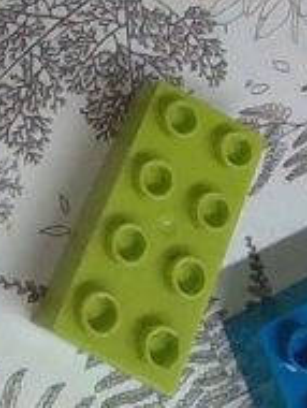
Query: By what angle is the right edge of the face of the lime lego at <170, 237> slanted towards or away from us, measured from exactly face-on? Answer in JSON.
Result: {"direction": "away", "degrees": 21}
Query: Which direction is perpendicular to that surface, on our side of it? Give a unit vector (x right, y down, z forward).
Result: x=0.34, y=-0.05, z=-0.94
